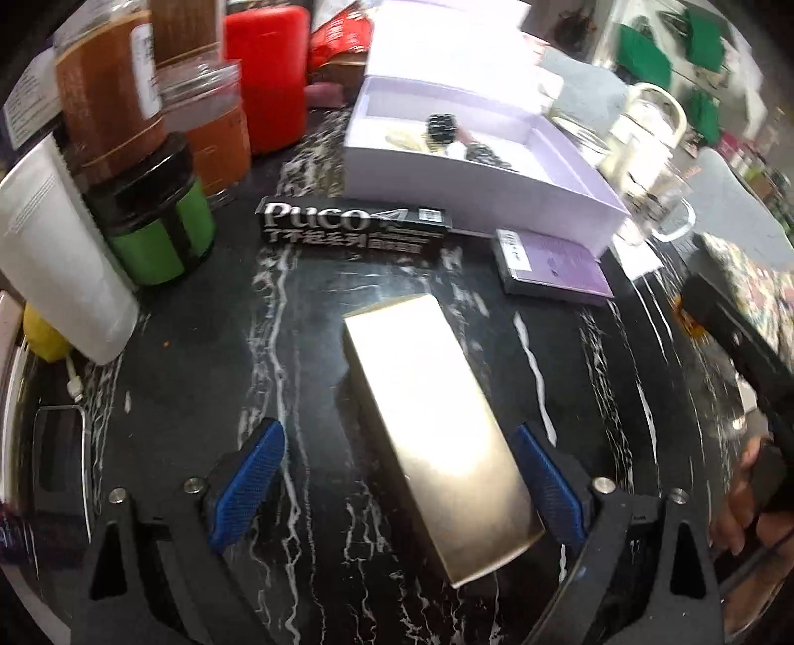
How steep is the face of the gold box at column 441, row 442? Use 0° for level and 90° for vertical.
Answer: 4°.
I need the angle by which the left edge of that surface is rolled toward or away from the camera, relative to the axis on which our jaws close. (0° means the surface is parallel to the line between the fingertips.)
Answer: 5° toward.
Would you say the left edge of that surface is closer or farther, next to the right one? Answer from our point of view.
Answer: Closer.
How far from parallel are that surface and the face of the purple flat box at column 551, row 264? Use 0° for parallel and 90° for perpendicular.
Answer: 3°.
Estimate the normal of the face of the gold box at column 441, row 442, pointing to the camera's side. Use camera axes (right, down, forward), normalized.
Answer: x=0.10, y=-0.48, z=-0.87
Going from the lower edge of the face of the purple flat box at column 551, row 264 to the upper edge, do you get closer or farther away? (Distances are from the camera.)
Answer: Farther away.
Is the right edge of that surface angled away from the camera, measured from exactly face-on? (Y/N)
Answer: Y
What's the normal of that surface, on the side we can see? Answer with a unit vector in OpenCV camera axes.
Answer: x=0.13, y=-0.52, z=-0.85
